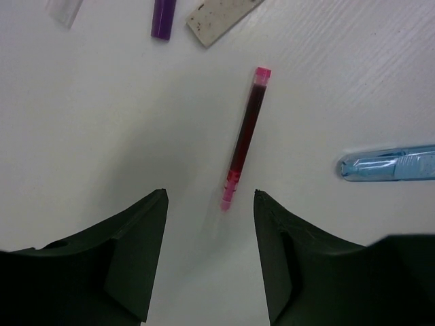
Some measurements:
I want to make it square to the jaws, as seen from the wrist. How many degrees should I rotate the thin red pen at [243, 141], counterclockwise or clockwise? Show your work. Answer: Ends: upper [264, 68]; lower [223, 210]
Axis, lower to upper (right, down, forward): (0.23, -0.89, -0.39)
Fingers: (0.00, -0.76, 0.65)
Result: turn it counterclockwise by 16 degrees
